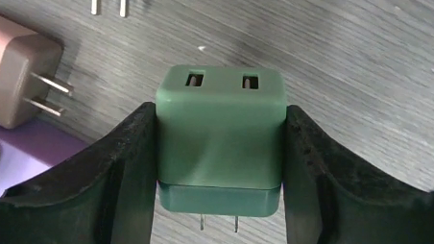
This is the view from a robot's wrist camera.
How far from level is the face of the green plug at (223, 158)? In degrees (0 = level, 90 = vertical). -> 9°
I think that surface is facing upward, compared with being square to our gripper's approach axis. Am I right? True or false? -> True
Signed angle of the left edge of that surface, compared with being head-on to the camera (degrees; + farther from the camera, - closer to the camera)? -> 5
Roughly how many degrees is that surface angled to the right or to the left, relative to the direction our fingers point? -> Left by 5°
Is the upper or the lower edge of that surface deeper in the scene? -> Lower
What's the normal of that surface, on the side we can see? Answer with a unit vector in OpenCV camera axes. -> (-0.08, 0.45, -0.89)
